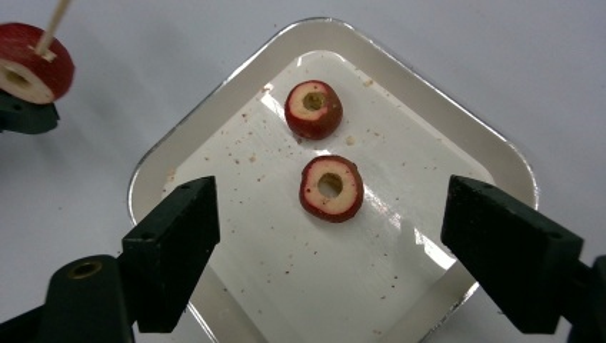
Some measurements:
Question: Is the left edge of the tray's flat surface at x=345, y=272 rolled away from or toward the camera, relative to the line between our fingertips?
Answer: away

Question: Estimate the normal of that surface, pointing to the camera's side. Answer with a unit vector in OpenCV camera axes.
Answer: [-0.17, -0.27, -0.95]

